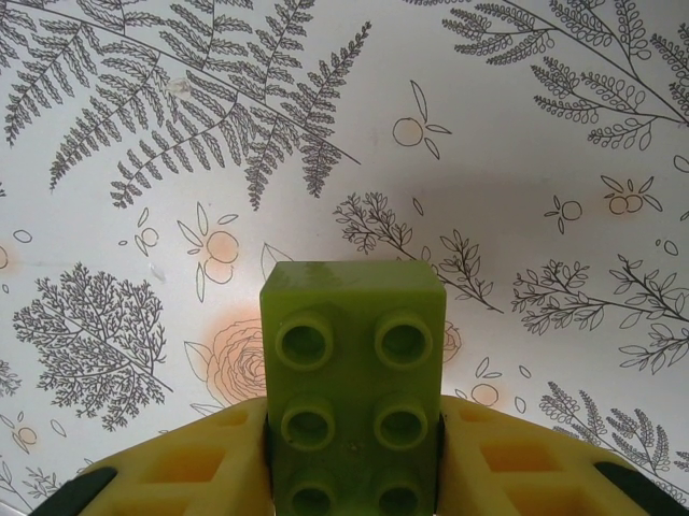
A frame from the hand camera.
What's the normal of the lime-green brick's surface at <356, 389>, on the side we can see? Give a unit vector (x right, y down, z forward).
[-0.01, 0.17, -0.99]
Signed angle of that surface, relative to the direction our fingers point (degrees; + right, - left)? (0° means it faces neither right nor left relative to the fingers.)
0
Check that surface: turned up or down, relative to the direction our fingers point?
up
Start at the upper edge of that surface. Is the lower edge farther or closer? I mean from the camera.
farther
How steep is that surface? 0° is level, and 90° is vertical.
7 degrees
